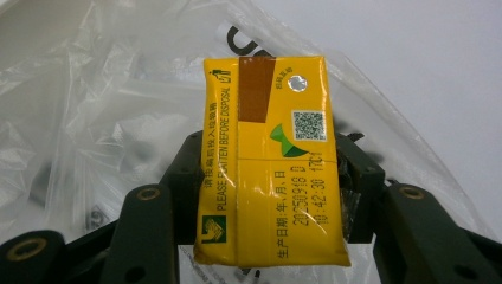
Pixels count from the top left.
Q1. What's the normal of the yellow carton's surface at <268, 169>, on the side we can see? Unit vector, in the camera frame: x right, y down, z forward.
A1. [-0.02, -0.30, -0.95]

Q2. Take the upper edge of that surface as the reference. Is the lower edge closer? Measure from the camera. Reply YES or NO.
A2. YES

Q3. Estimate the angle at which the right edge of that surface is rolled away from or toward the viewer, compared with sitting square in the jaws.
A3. 2° toward

